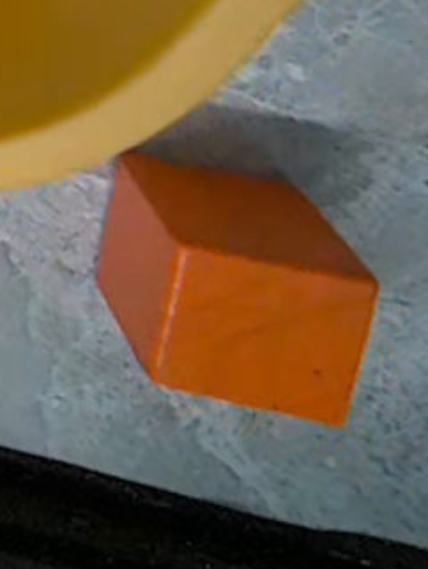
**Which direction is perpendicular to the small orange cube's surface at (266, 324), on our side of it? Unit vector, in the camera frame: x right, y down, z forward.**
(0.29, 0.53, -0.80)

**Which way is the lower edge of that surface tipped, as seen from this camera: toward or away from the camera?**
away

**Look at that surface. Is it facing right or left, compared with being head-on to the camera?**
right

